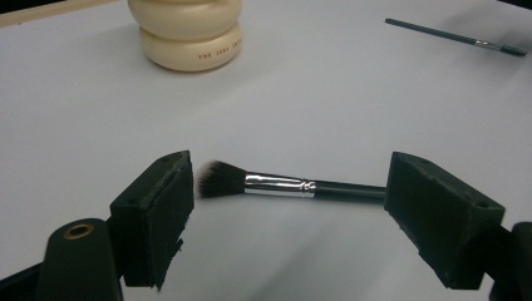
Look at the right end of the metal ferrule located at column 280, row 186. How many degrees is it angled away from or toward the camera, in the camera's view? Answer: away by 9°
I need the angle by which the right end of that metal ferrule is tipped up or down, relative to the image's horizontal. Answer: down by 5°
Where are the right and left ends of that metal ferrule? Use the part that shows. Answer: column 315, row 189 and column 245, row 182
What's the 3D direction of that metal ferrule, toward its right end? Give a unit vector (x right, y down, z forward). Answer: (0.99, 0.10, 0.08)
